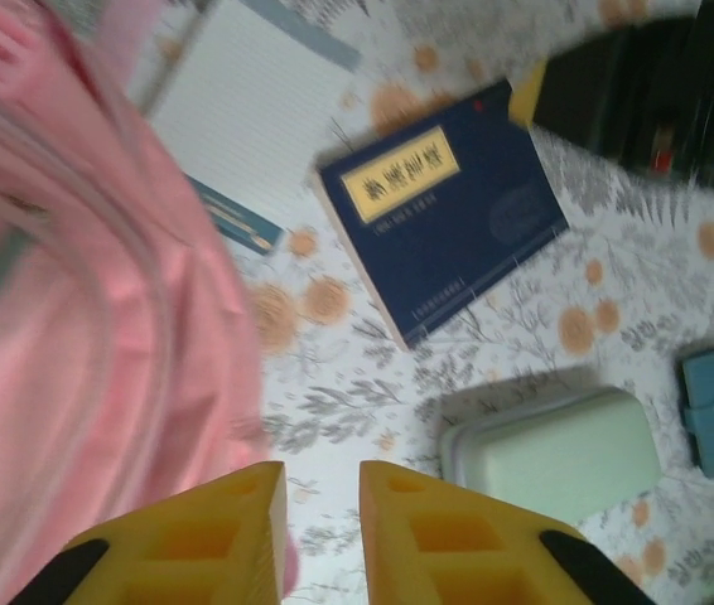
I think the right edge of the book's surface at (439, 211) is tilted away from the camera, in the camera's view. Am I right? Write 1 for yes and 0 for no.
1

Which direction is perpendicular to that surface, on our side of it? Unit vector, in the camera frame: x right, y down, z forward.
(0.47, -0.09, -0.88)

